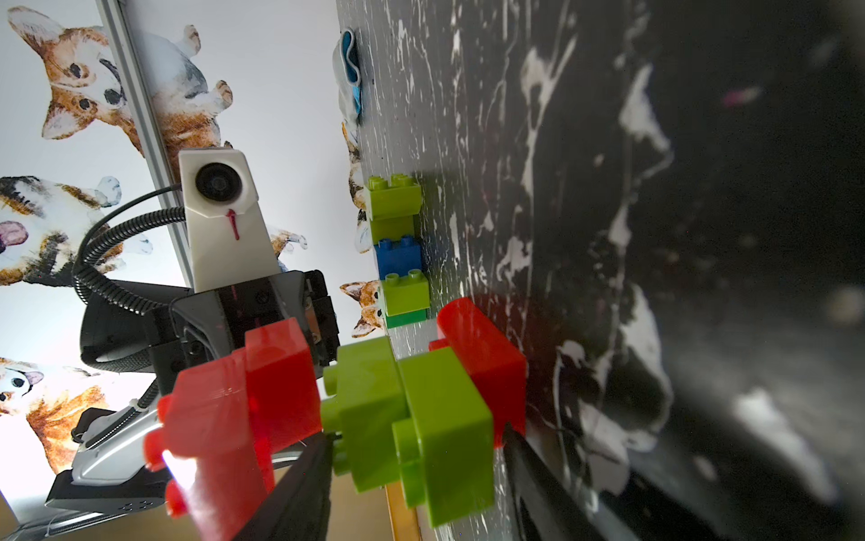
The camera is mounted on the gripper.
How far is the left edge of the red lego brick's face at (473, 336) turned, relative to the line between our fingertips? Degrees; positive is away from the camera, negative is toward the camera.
11
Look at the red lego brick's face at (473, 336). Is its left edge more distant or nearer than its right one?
more distant
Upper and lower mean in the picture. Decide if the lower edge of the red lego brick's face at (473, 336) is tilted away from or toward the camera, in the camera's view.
toward
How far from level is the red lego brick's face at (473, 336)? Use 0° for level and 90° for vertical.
85°
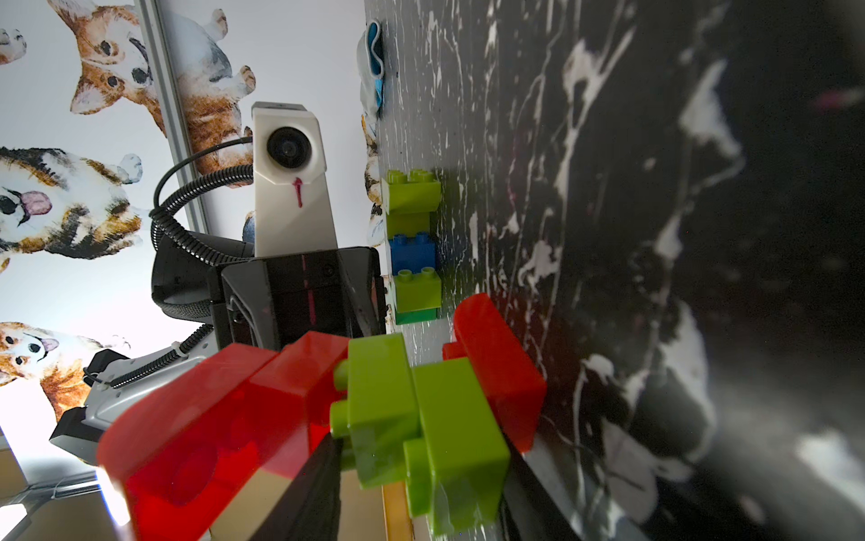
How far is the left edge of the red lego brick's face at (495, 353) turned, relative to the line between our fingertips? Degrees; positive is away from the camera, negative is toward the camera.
11
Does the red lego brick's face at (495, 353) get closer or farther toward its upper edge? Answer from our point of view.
farther
